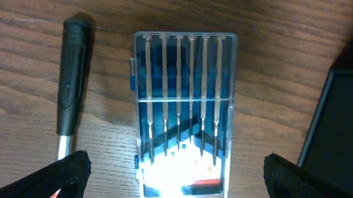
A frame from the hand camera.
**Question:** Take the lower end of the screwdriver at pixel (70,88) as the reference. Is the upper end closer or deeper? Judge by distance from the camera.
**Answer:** Closer

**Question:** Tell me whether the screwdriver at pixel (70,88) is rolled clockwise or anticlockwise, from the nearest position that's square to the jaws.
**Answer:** Clockwise

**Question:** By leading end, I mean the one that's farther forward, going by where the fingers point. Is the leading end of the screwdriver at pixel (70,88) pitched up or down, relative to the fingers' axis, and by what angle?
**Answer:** Up by 72°

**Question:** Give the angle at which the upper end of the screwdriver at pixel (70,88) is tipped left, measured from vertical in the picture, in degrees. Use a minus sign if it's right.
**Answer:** -6

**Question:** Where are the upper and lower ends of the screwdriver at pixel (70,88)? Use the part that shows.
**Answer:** (78,18) and (63,159)

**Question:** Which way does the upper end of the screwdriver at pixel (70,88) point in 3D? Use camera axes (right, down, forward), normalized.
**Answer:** x=0.19, y=-0.97, z=-0.14

